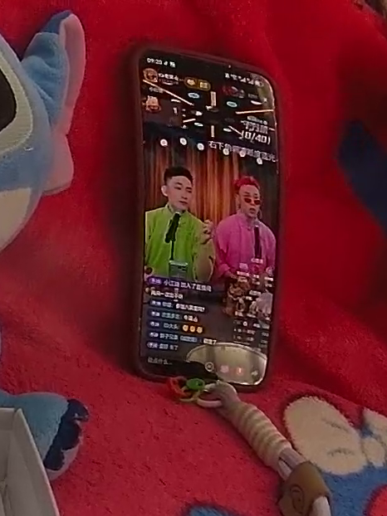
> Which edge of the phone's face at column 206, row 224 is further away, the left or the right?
The right edge.
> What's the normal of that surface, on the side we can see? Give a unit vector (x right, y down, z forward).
[0.33, 0.06, -0.94]
